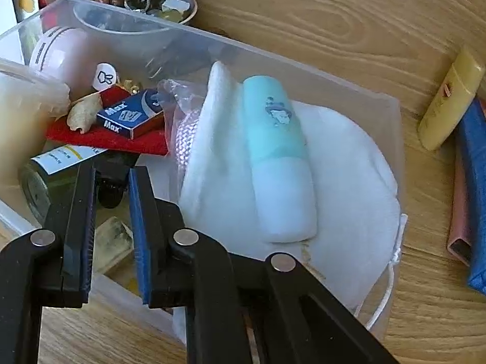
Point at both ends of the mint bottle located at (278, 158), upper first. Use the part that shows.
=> (261, 73) and (288, 244)
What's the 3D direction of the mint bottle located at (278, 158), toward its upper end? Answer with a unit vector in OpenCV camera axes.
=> x=-0.09, y=-0.91, z=0.40
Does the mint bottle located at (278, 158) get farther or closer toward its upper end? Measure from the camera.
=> Farther.
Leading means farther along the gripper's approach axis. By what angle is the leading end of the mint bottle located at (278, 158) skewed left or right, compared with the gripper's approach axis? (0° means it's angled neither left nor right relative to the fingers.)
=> 9° right.
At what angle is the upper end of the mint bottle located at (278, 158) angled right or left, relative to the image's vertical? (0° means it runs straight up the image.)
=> 9° left.
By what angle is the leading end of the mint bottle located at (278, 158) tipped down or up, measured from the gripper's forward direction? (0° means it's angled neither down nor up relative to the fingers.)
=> 37° up.
